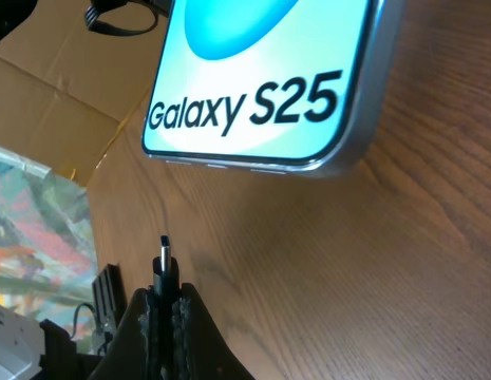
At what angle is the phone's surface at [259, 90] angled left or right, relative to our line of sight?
45° left
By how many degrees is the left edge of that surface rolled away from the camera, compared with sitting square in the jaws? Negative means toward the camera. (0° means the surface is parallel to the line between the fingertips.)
57
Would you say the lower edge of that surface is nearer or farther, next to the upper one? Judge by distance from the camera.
nearer
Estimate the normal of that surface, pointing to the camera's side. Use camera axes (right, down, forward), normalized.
(-0.68, -0.19, -0.71)
